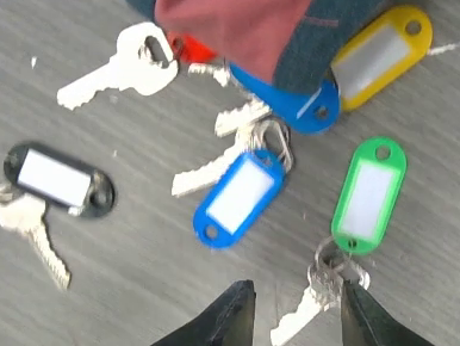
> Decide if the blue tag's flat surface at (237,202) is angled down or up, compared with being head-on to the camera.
down
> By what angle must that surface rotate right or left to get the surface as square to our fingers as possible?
turn it right by 8 degrees
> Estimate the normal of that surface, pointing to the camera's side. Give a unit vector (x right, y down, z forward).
[-0.26, 0.13, -0.96]
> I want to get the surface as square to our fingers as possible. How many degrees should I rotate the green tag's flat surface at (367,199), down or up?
turn it down by 38 degrees
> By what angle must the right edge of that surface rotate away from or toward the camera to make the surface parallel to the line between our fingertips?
turn it away from the camera by 5 degrees
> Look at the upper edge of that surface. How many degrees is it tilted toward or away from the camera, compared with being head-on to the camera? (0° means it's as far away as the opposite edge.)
toward the camera by 7 degrees
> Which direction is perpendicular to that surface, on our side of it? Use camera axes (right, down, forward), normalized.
[-0.23, 0.07, -0.97]
